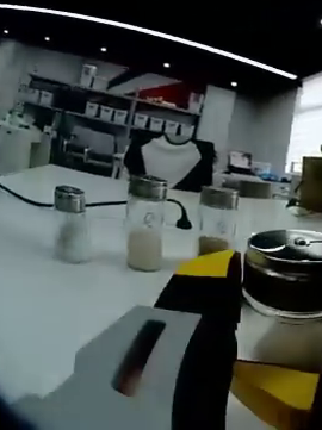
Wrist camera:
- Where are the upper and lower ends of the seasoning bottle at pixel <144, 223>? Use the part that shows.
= <146, 175> and <145, 271>
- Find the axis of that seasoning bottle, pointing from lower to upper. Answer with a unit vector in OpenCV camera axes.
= (0.07, -0.97, -0.24)
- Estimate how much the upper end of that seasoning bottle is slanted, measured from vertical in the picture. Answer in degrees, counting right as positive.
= 1
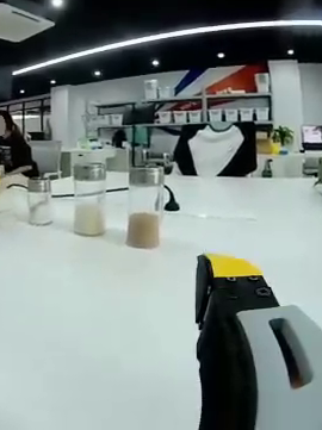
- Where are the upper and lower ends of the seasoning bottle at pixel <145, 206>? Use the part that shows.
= <148, 165> and <141, 247>
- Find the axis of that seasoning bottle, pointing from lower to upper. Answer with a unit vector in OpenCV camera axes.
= (0.09, -0.95, -0.29)
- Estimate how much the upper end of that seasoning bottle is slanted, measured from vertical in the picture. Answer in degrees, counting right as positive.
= 5
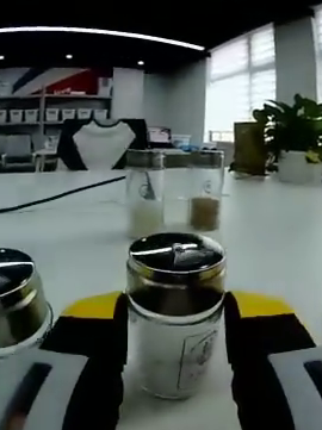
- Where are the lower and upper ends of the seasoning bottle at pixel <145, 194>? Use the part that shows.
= <146, 238> and <145, 150>
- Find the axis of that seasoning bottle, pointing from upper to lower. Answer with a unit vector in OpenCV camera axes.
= (0.00, 0.95, 0.30)
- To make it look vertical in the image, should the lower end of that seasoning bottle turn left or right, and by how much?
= turn it left by 1 deg
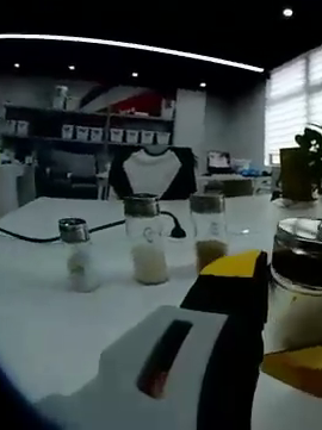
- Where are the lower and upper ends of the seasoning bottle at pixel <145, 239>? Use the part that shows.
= <153, 284> and <140, 194>
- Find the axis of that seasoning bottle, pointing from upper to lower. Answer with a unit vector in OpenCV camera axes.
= (0.05, 0.98, 0.20)
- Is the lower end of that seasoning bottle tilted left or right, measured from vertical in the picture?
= right
